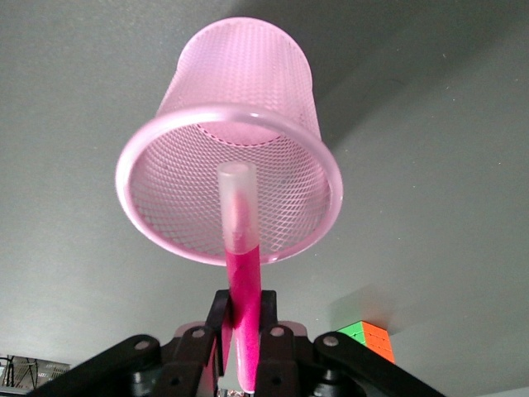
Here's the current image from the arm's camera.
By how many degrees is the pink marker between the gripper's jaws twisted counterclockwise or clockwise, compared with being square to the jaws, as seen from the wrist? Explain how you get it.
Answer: Ends: lower [251, 391]; upper [236, 162]
Axis, upper to lower (right, down, forward): x=0.02, y=0.91, z=0.42
Fingers: x=0.01, y=-0.08, z=1.00
Result: 0 deg
